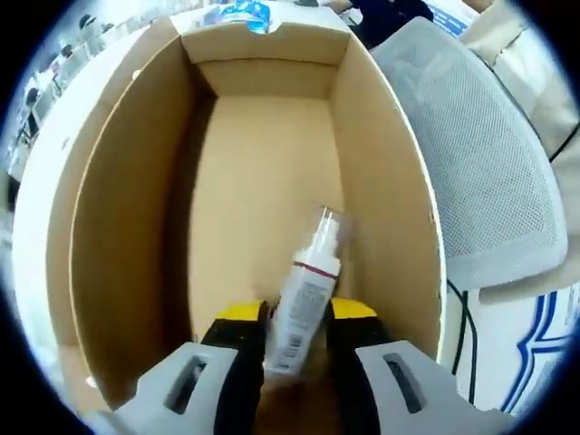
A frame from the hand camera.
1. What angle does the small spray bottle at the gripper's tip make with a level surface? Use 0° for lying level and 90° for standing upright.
4°
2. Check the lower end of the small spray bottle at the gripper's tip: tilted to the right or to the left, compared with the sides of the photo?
to the left
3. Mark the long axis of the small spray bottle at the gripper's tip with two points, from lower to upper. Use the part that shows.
[273, 380] and [334, 209]
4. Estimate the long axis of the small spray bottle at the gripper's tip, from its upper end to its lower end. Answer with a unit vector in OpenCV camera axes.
x=-0.34, y=0.87, z=-0.36
